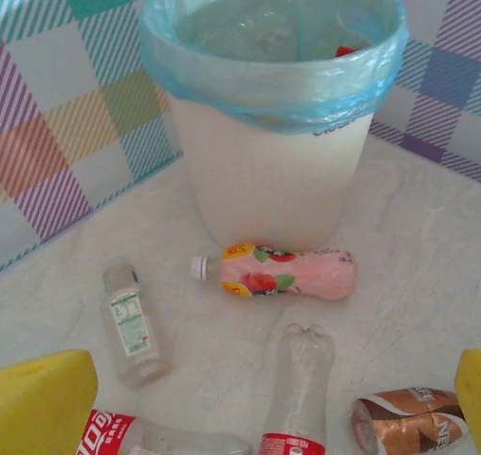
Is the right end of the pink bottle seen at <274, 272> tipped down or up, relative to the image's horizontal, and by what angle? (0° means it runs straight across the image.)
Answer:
down by 3 degrees
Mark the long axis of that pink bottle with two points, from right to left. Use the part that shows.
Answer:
<357, 276> and <191, 267>
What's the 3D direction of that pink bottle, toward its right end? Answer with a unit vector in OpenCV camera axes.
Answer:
(1.00, 0.06, -0.08)
